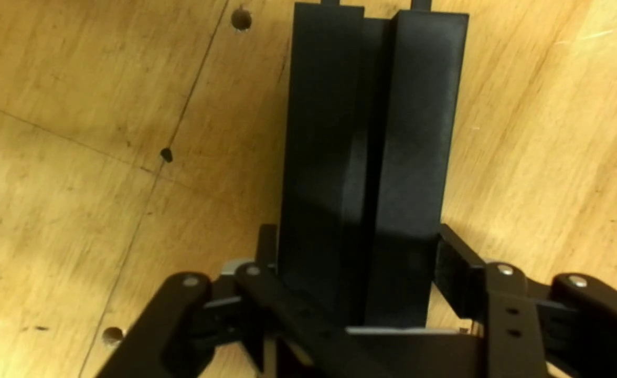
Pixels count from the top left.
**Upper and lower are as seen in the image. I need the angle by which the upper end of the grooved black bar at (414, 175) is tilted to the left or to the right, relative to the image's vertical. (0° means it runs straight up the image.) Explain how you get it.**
Ends: upper (437, 10); lower (393, 330)
Result: 8° to the right

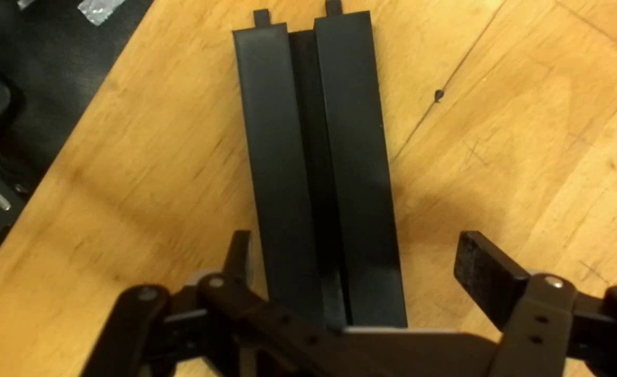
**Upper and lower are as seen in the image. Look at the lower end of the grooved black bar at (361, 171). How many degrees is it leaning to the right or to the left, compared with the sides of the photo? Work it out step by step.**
Ends: lower (379, 327); upper (342, 13)
Result: 7° to the right

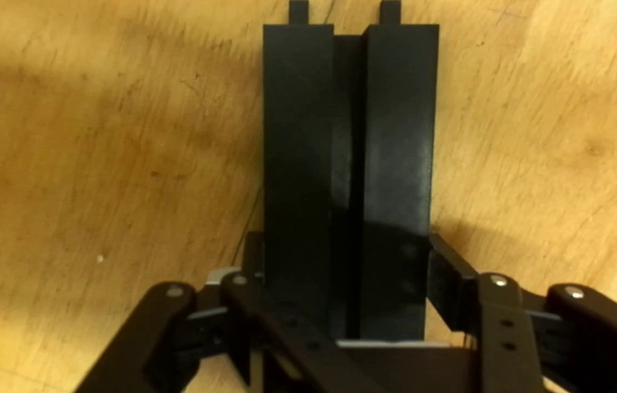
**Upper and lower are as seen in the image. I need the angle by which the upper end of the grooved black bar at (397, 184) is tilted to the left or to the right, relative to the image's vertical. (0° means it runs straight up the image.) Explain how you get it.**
Ends: upper (400, 22); lower (394, 341)
Result: 1° to the right

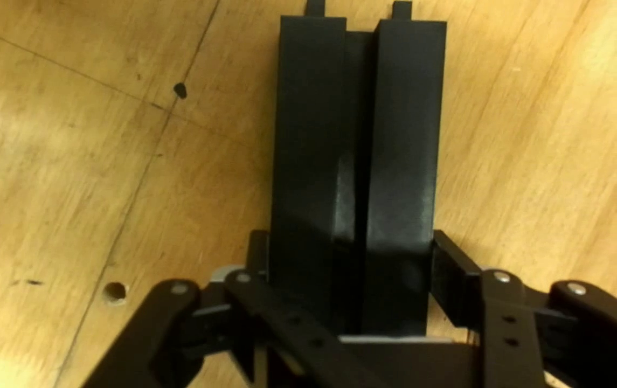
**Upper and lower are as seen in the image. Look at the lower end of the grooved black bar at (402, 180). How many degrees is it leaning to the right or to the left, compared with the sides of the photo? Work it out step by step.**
Ends: lower (392, 336); upper (411, 18)
Result: 3° to the left

